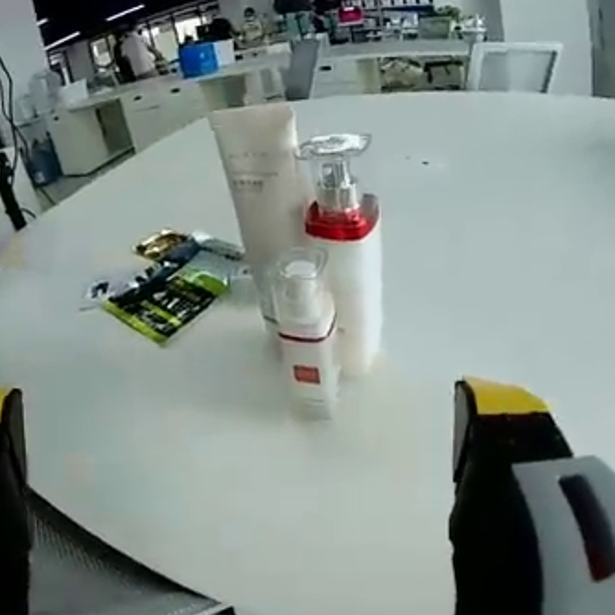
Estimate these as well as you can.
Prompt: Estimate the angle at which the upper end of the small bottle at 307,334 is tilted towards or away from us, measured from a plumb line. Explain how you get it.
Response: Ends: upper 293,249; lower 318,419
Axis, lower to upper (right, down, forward): [-0.12, -0.81, -0.58]
Up: [-0.12, -0.75, -0.65]
Result: 5° away

